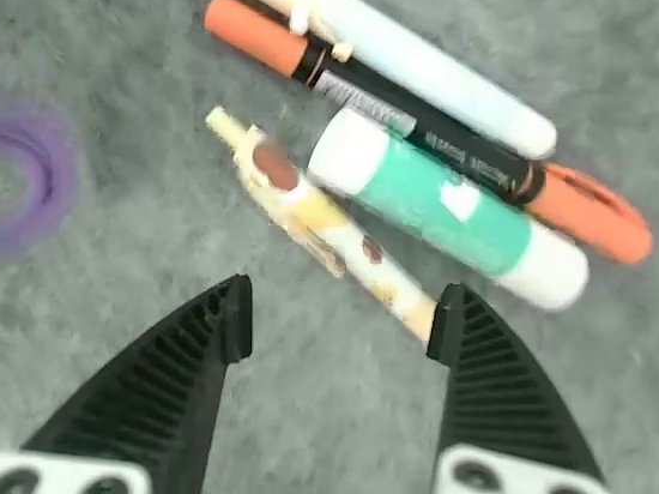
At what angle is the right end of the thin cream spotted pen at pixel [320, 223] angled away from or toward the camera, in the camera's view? Away by 10°.
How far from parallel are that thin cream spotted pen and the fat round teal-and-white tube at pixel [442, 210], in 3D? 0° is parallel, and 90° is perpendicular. 14°.
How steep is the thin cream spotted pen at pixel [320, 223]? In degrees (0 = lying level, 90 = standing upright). 7°.
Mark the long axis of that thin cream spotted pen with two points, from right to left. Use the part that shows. [438, 332] and [205, 117]
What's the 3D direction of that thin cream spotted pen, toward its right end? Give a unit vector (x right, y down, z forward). (0.72, 0.66, 0.20)
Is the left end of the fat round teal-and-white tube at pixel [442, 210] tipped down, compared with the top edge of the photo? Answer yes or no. No.
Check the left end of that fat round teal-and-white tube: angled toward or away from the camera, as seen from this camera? Toward.
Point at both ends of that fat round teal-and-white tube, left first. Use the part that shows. [318, 139] and [583, 291]
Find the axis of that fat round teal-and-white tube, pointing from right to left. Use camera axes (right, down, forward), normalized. (-0.85, -0.46, -0.26)
